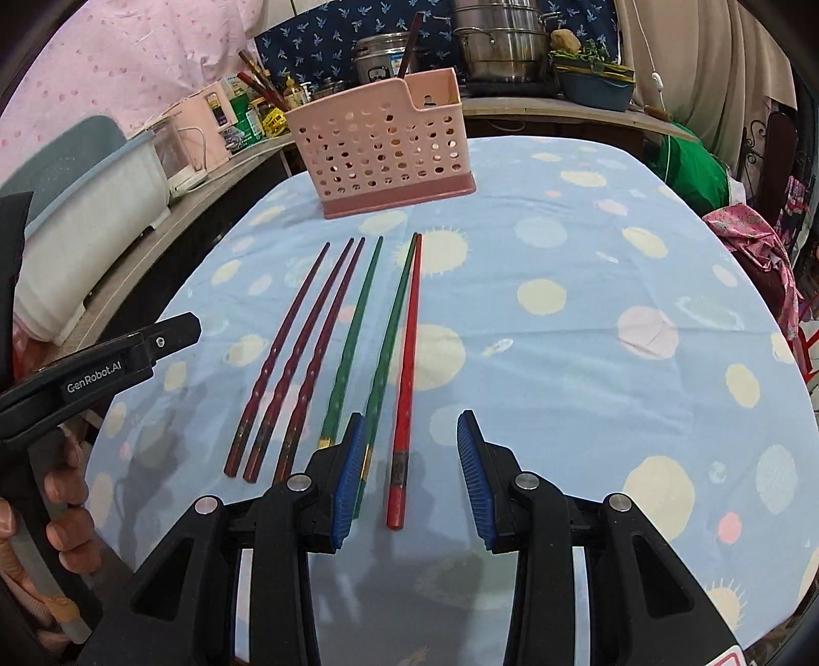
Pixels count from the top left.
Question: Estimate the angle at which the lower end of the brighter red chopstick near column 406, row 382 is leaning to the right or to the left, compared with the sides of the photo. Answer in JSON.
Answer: {"direction": "left", "degrees": 5}

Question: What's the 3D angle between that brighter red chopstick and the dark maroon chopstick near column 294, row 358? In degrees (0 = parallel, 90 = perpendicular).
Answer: 6°

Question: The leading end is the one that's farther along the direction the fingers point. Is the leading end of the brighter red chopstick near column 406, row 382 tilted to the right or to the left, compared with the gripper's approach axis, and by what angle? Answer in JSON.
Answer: {"direction": "right", "degrees": 5}

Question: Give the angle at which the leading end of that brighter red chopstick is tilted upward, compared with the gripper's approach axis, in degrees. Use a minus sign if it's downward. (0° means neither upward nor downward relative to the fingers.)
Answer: 36

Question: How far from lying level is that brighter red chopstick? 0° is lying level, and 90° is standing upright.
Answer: 0°

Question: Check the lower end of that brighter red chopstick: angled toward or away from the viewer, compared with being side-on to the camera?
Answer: toward

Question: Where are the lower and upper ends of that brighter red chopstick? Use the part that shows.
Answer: column 394, row 529 and column 419, row 234

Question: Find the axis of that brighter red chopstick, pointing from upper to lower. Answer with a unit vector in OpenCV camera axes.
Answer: x=-0.07, y=0.76, z=-0.65

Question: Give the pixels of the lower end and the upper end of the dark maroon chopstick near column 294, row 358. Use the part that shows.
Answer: column 248, row 482 and column 352, row 238

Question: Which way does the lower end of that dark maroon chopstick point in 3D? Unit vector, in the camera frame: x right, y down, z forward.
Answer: x=-0.16, y=0.76, z=-0.63

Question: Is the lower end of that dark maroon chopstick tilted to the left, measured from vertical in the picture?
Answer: yes

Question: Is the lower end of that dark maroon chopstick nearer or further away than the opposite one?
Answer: nearer

